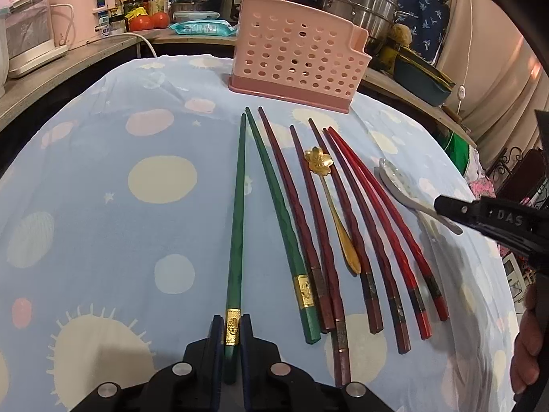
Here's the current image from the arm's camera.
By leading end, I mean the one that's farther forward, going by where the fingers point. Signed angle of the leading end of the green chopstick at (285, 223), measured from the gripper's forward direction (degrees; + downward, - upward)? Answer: -47
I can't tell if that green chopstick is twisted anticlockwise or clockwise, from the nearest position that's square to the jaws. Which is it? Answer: anticlockwise
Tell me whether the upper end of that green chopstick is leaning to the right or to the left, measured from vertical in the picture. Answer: left
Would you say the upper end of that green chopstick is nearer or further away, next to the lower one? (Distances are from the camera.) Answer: further away
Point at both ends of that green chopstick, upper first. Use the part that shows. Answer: (246, 107) and (314, 343)
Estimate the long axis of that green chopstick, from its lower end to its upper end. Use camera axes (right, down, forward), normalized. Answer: (-0.21, -0.77, 0.60)
